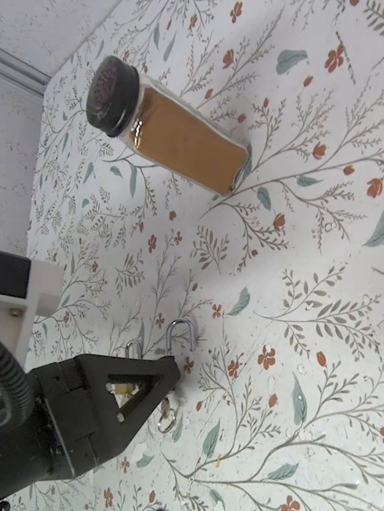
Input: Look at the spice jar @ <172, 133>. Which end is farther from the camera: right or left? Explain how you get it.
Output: Ends: right <239, 176>; left <91, 80>
Axis, left to right (right, down, forward): [0.80, 0.27, 0.53]
Result: The right end.
